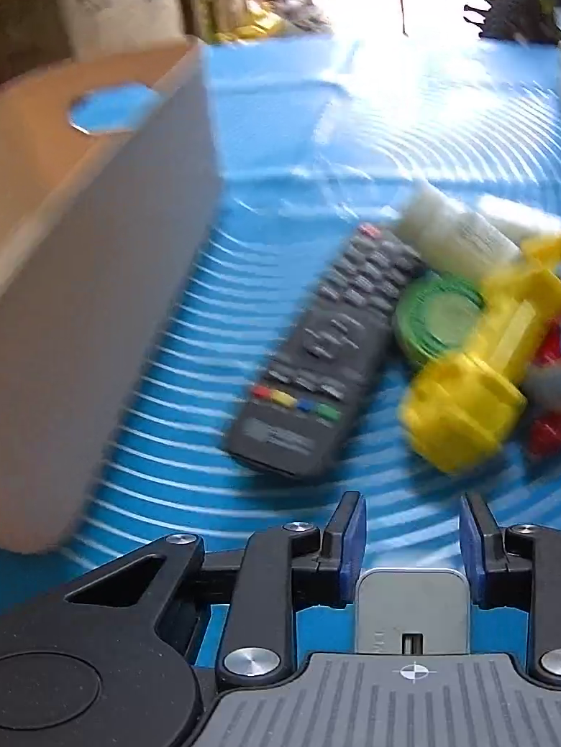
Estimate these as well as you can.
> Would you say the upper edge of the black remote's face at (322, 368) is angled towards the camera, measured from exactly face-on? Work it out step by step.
Normal (right, down, forward): [-0.17, -0.63, -0.76]
Result: No.
